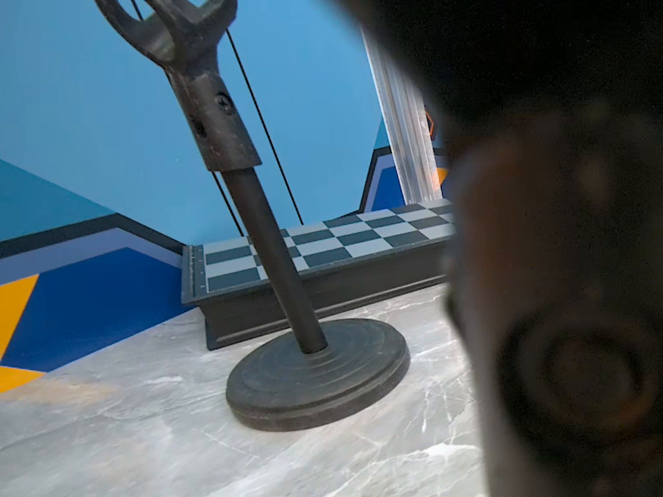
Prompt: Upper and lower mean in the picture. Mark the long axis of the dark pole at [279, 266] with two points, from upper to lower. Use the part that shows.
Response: [237, 169] and [316, 351]

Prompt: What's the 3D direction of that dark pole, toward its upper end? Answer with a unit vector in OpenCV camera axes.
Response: x=-0.26, y=-0.93, z=-0.24

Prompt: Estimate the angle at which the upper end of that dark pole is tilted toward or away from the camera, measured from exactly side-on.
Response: 15 deg toward the camera

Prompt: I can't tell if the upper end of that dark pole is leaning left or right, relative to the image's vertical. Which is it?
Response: Left

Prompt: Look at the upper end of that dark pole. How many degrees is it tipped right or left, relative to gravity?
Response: 0 deg

